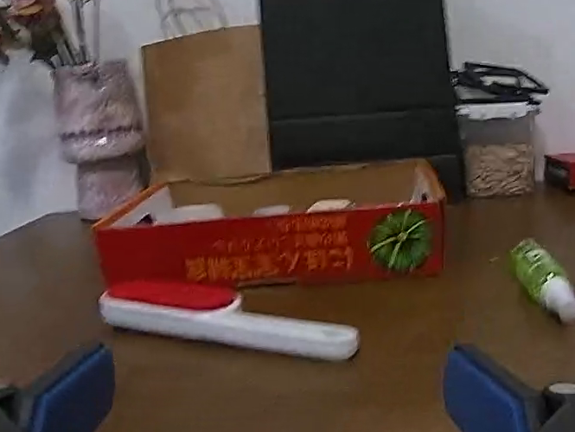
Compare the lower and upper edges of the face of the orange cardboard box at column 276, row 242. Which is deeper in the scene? Lower
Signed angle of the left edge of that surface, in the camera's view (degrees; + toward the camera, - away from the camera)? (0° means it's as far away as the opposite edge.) -8
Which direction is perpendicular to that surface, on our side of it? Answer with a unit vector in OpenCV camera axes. (-0.11, 0.29, -0.95)
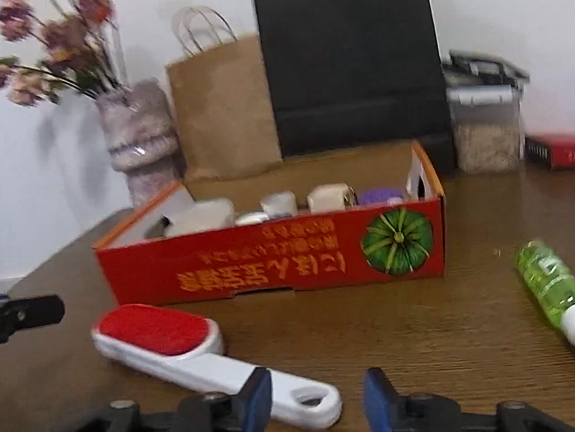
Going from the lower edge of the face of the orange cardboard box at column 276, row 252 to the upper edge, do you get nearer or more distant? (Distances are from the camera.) Nearer
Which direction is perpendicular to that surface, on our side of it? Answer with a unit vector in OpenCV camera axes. (-0.17, 0.39, -0.90)
